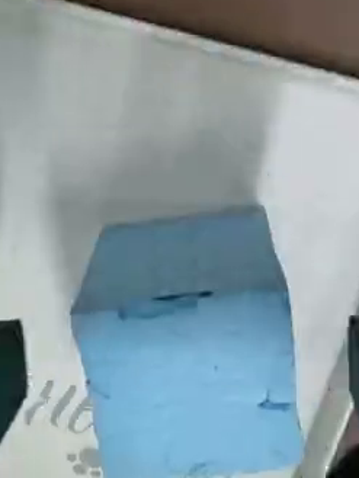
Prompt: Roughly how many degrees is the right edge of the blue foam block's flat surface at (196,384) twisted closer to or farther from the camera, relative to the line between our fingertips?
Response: farther from the camera by 3 degrees

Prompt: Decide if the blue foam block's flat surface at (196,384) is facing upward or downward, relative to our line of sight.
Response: downward

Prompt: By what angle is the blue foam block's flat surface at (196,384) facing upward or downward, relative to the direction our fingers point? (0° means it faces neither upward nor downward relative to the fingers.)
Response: downward by 6 degrees

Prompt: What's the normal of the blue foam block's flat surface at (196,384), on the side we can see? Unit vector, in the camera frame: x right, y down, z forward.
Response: (-0.02, 0.40, -0.91)

